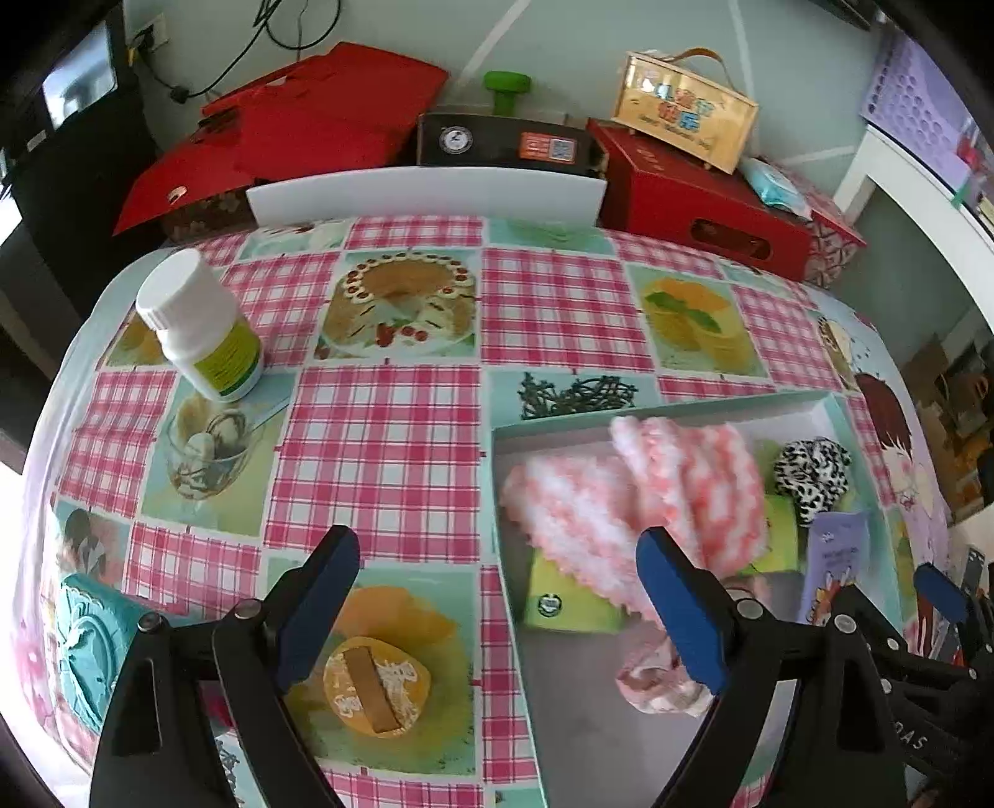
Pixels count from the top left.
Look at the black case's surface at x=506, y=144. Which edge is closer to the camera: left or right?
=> The left edge
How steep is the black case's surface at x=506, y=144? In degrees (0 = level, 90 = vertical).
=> 70°
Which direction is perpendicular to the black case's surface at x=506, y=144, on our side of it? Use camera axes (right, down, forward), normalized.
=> (0.15, 0.64, -0.76)
